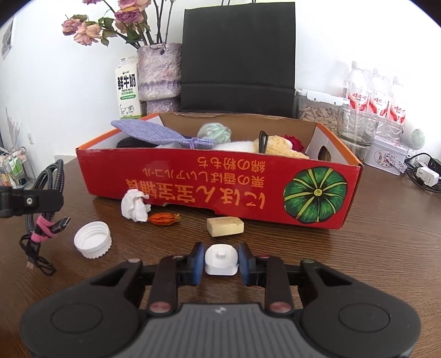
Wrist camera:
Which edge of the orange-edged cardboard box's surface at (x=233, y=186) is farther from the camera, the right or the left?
The left edge
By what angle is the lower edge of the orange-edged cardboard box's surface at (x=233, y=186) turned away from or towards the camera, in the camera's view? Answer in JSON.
{"direction": "away", "degrees": 31}
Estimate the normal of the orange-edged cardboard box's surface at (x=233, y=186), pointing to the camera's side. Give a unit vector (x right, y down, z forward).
x=-0.25, y=0.48, z=-0.84
